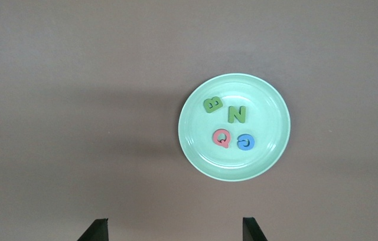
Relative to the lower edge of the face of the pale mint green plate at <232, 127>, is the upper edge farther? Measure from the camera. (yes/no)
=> no
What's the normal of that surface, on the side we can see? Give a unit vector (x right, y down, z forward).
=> (-0.07, 0.17, -0.98)
